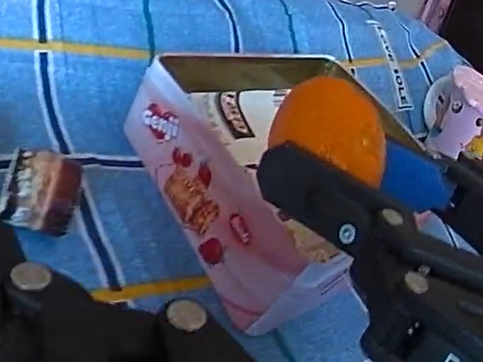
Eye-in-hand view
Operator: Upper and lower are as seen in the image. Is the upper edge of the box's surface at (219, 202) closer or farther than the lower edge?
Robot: Closer
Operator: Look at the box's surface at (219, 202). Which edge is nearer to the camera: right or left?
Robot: Right
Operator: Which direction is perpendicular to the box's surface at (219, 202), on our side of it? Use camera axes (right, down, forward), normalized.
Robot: [-0.66, 0.09, -0.75]
